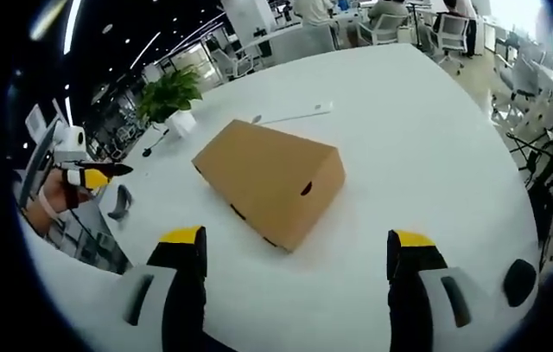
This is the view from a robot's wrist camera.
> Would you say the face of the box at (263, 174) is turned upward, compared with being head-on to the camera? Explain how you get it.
Normal (right, down, forward): x=-0.41, y=-0.59, z=-0.70
Result: Yes.
